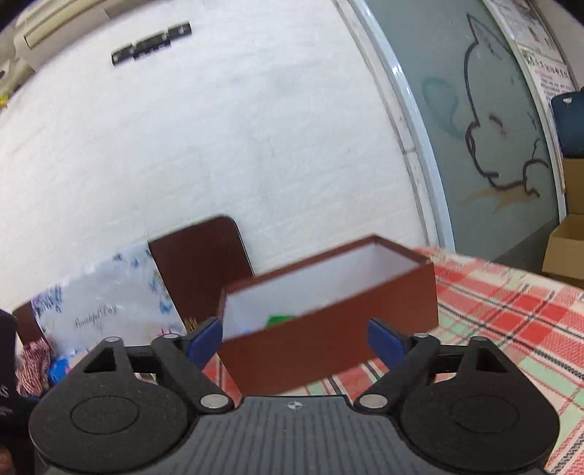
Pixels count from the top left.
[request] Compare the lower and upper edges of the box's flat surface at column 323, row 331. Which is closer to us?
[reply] Upper
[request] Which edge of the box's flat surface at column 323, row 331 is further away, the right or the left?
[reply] Right
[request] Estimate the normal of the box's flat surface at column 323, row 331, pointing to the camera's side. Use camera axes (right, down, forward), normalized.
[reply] x=0.16, y=0.21, z=-0.97
